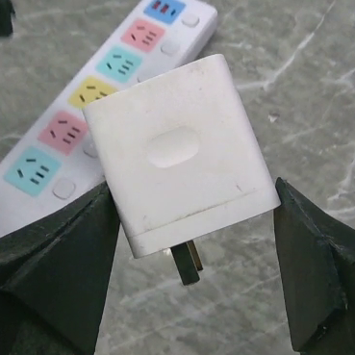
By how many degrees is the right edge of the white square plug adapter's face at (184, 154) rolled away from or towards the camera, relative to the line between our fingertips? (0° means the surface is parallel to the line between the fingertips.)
3° towards
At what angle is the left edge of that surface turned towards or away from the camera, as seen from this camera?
7° away
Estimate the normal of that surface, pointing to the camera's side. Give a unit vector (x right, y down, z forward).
[-0.15, 0.00, -0.99]
